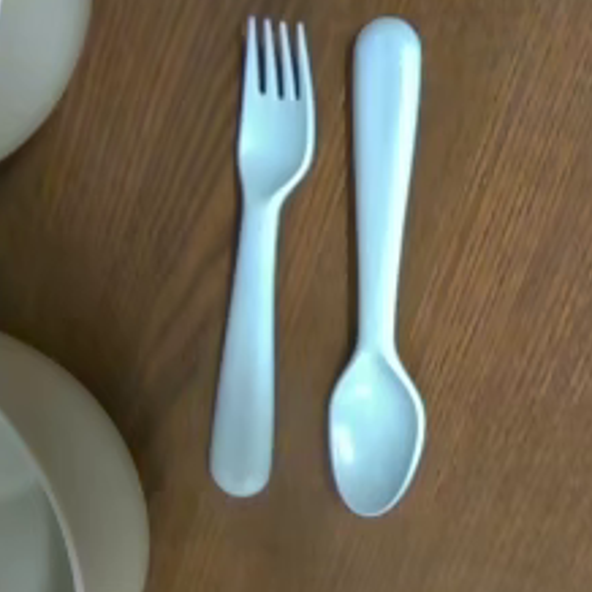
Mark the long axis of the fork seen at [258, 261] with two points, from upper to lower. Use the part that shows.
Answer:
[285, 23] and [232, 495]
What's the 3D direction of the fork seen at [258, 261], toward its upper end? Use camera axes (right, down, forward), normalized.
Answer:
(0.12, -0.98, -0.17)
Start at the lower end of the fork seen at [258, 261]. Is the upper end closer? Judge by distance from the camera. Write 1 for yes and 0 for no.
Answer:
1
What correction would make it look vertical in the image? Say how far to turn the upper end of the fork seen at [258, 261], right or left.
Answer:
turn it 6° left
